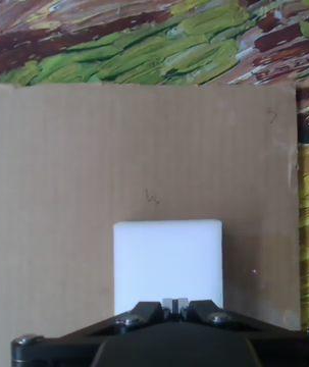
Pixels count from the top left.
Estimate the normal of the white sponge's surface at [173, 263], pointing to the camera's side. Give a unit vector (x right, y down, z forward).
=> [-0.13, -0.08, -0.99]
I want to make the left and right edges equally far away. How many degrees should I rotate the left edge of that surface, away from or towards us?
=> Turn it 5° towards us
